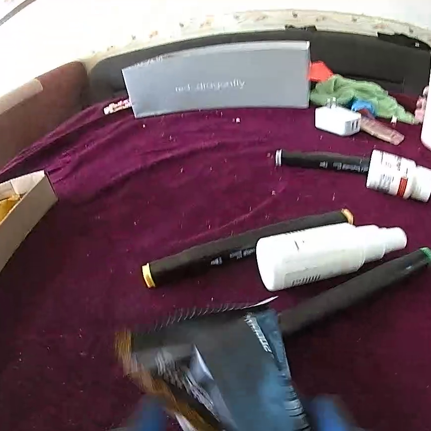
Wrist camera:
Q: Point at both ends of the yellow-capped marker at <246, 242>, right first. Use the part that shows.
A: <350, 208> and <145, 282>
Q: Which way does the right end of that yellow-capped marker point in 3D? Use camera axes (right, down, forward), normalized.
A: [0.93, -0.33, 0.15]
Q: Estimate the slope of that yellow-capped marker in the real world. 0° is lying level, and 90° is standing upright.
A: 2°
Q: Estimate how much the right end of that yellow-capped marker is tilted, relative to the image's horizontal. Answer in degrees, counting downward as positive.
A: -20
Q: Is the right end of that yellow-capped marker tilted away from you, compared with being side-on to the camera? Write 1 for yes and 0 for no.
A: 1
